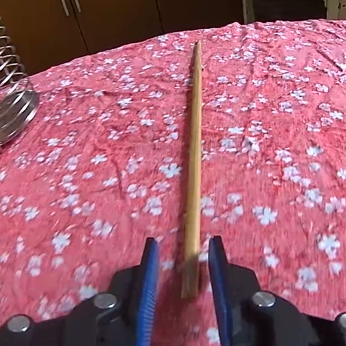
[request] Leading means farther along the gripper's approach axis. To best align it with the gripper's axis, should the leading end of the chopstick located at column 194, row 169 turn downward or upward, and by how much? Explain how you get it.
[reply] Ends: upper column 197, row 40; lower column 189, row 298
Axis, lower to upper (right, down, forward): x=0.07, y=-0.76, z=0.65
Fingers: x=0.03, y=-0.24, z=0.97
Result: Turn it 35 degrees downward.
